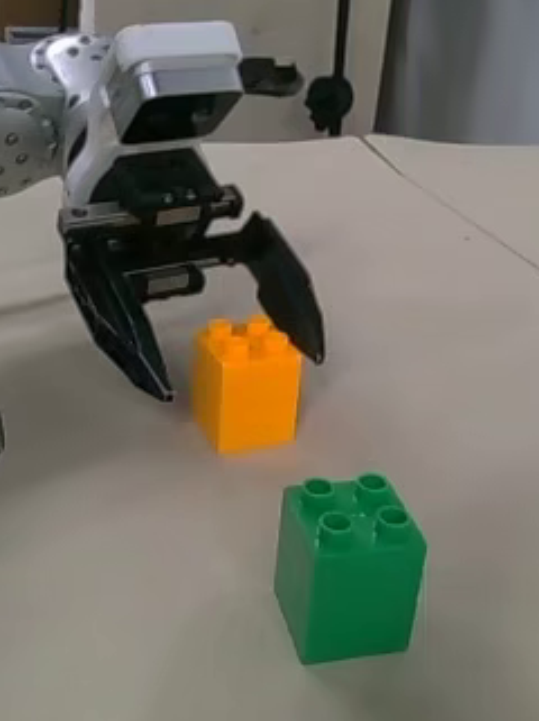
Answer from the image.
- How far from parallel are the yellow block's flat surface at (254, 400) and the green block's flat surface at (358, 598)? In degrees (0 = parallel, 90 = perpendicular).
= 10 degrees.
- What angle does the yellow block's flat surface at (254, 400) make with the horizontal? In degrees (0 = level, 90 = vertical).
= 90 degrees.
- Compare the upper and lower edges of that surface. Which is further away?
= Lower.
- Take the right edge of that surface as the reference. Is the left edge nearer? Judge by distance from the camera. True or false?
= True.
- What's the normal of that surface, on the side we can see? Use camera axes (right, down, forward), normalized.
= (0.37, 0.44, -0.82)
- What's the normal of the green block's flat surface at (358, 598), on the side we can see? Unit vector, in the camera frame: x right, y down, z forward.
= (0.23, 0.38, -0.89)
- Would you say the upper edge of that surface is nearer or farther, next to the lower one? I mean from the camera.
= Nearer.
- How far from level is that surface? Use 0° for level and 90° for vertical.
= 86 degrees.
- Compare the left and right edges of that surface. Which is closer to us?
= Left.
